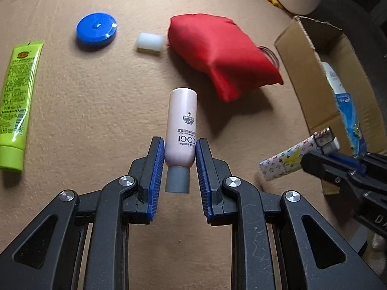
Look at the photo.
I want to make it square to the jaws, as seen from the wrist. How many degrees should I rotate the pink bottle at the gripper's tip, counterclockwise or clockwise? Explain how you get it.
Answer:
Ends: upper [184, 88]; lower [175, 192]
Axis, lower to upper (right, down, forward): [0.06, -0.98, 0.19]
Fingers: [-0.07, -0.51, 0.85]
Result: turn it counterclockwise by 7 degrees
